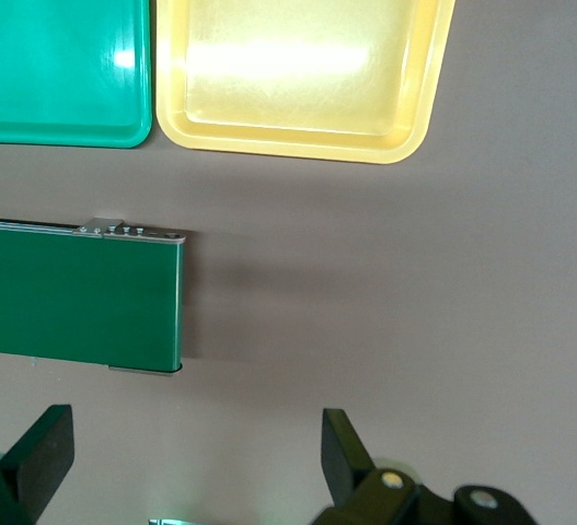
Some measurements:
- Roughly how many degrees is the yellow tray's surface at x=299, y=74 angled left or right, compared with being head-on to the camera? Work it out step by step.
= Normal (right, down, forward): (0.02, 0.34, -0.94)
Result: 2° right.
